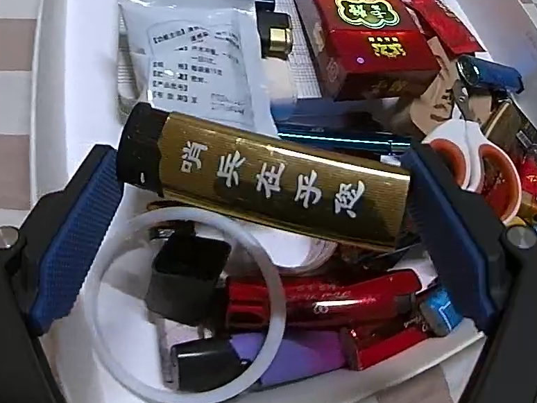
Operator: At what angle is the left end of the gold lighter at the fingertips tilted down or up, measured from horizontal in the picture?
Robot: 15° up
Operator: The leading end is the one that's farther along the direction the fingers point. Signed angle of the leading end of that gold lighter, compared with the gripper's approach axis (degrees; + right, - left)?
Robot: -75
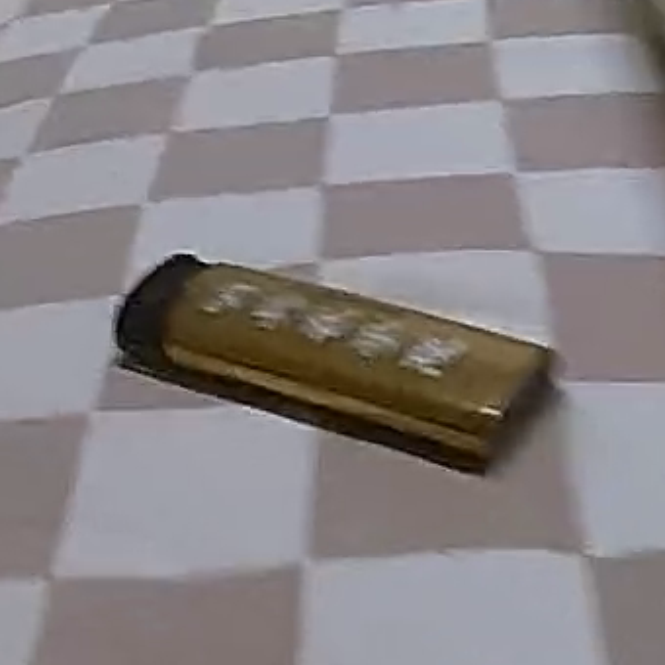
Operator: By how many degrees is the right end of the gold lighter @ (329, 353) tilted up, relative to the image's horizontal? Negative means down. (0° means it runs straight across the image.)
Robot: -17
